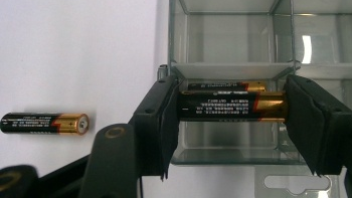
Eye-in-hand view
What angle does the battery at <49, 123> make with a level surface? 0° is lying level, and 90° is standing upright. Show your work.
Ends: left <0, 122>; right <88, 125>
Axis, right to left (right, down, forward): [-0.99, -0.04, 0.15]
Up: [-0.19, -0.06, -0.98]
Result: 2 deg
